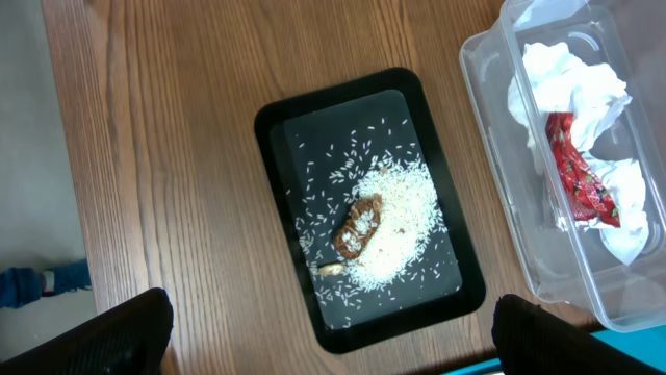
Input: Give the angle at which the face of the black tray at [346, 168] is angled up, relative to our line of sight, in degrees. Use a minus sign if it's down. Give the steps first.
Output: Normal (right, down, forward): [0.01, -0.05, -1.00]
Result: 6
